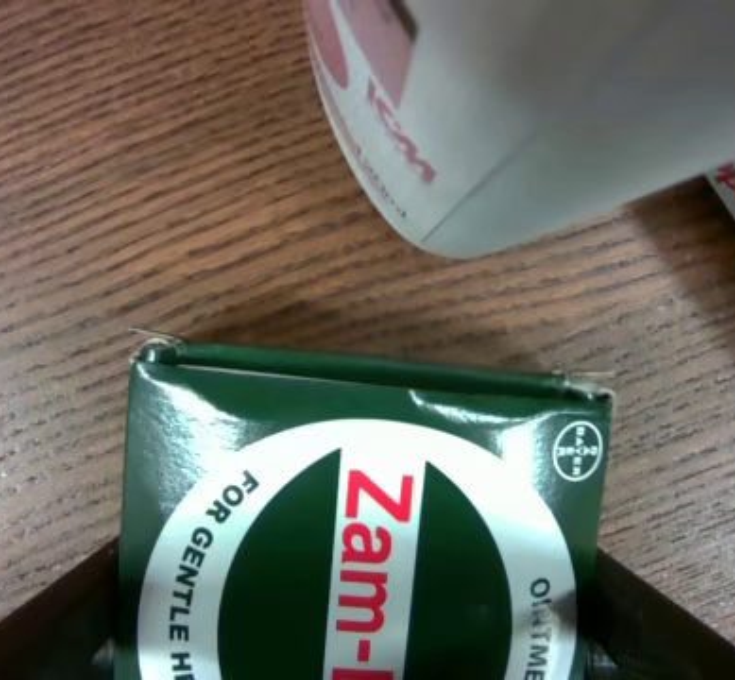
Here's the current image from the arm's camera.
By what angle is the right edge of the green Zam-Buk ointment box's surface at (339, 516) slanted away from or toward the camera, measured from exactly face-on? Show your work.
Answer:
Normal (right, down, forward): (0.04, 0.03, -1.00)
Result: 0°
